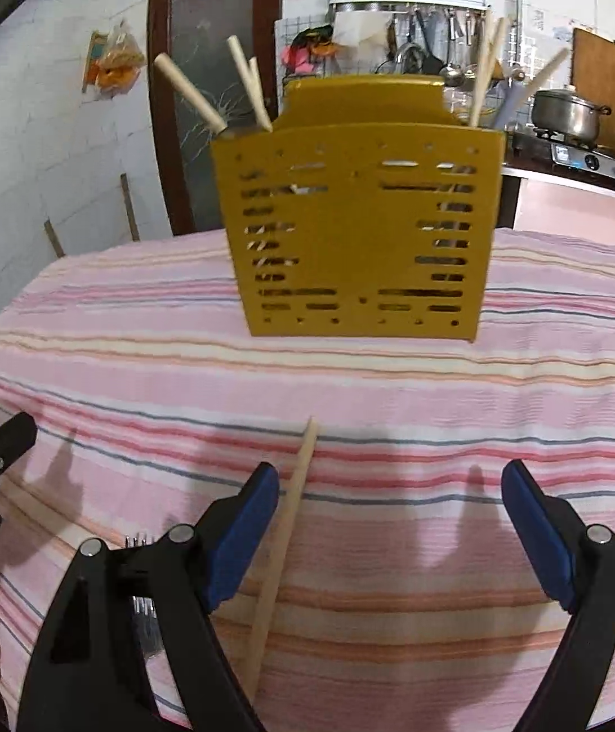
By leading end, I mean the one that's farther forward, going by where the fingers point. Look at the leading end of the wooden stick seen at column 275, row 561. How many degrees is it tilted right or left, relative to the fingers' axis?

8° right

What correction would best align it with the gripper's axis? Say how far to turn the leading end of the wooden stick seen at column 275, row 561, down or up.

turn it 29° down

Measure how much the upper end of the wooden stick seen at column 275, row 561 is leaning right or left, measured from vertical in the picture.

14° right

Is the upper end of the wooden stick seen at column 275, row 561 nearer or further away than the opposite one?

further away

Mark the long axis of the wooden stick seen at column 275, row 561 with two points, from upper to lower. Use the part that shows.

column 316, row 420 and column 244, row 699

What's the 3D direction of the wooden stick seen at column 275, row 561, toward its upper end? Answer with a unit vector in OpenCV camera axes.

(0.28, -0.68, 0.68)

